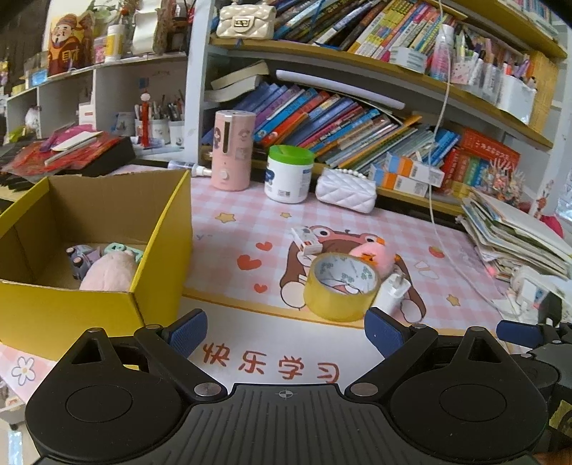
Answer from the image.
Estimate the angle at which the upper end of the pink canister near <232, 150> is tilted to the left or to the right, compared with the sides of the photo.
Right by 4 degrees.
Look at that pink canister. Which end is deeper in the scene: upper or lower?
Lower.
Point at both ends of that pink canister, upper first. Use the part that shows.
<236, 110> and <230, 191>
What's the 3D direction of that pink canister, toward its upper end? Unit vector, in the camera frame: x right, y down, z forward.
[0.14, -0.85, -0.51]
